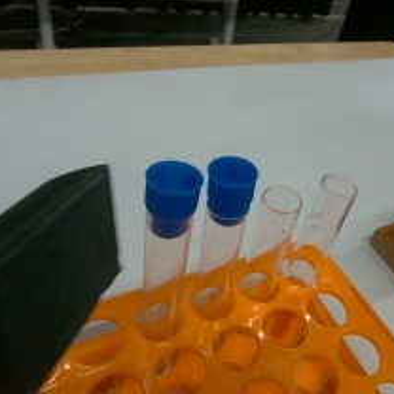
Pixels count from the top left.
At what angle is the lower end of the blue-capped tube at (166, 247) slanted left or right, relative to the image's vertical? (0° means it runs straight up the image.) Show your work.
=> Ends: lower (155, 340); upper (176, 161)
Result: 7 deg left
